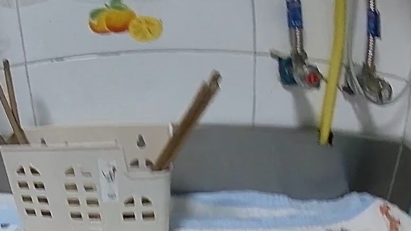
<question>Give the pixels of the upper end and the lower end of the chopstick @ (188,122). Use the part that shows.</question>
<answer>(219,73) and (156,171)</answer>
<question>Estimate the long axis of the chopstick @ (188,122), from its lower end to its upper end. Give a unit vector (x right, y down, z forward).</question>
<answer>x=0.47, y=-0.68, z=-0.56</answer>
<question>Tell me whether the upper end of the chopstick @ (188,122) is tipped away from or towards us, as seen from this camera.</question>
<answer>towards</answer>
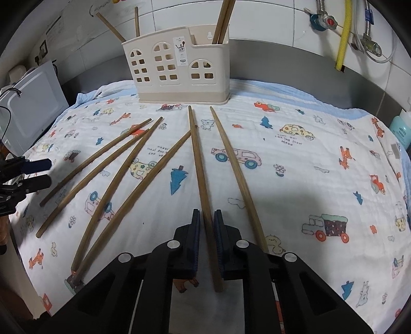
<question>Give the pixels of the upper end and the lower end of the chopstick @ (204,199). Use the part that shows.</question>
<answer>(190,105) and (219,292)</answer>
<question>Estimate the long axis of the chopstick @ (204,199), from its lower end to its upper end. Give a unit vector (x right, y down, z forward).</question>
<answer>x=-0.13, y=-0.75, z=0.65</answer>
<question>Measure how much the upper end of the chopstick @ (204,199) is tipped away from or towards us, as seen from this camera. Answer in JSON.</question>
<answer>{"direction": "away", "degrees": 43}</answer>
